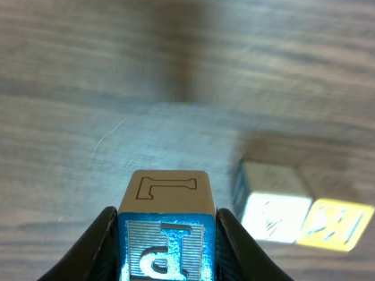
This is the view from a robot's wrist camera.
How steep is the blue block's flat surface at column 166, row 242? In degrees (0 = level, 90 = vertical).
19°
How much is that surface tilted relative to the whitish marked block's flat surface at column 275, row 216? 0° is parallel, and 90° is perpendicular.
16°
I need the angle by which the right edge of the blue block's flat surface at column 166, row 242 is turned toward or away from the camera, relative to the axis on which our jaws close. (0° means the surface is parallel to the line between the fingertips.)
Toward by 3°
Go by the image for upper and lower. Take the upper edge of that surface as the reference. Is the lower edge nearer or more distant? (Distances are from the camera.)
More distant
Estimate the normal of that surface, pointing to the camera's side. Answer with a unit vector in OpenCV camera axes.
[0.01, 0.17, -0.99]
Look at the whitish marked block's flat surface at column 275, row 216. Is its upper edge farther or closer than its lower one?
Closer
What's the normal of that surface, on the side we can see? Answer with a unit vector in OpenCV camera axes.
[0.00, 0.44, -0.90]
